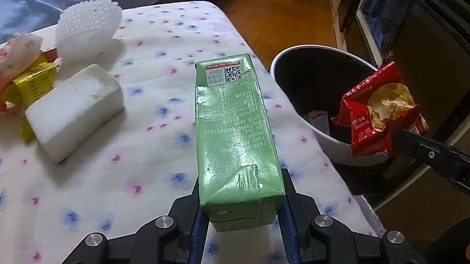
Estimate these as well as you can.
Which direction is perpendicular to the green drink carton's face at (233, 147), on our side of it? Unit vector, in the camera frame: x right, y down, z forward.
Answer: x=-0.09, y=-0.60, z=-0.80
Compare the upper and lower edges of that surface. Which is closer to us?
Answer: lower
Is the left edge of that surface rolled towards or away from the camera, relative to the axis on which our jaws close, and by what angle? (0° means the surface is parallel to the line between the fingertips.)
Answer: away by 4°
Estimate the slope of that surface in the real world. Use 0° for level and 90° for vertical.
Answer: 12°
